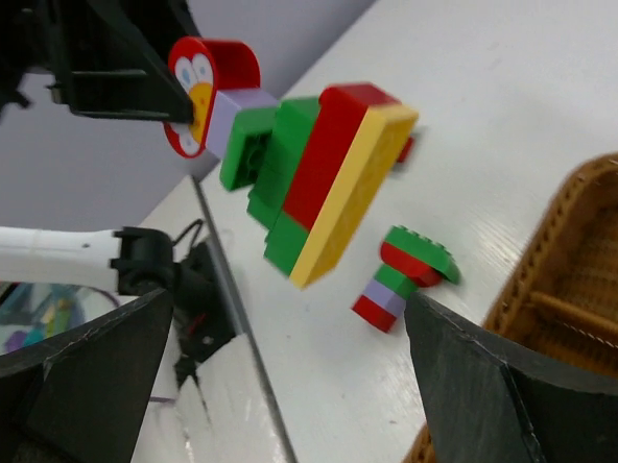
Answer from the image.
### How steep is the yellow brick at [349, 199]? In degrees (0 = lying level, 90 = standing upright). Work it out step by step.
Ends: upper [397, 102]; lower [305, 290]
Axis, lower to upper (right, down, forward): (0.34, -0.77, -0.54)
Up: (-0.59, -0.43, -0.68)
Result: 30°

